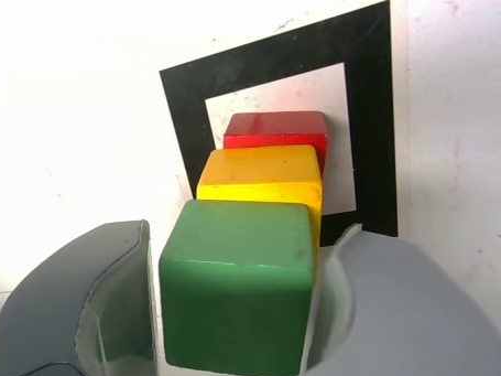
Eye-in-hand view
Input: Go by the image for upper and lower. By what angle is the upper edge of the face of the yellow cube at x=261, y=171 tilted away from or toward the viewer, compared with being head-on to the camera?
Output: 69 degrees away from the viewer.
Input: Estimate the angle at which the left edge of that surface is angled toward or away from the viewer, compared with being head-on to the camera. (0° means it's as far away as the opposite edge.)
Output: 2 degrees away from the viewer.
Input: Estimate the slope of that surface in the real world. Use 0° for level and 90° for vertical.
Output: 88 degrees.
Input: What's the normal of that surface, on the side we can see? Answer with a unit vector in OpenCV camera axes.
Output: (-0.02, -0.92, -0.40)
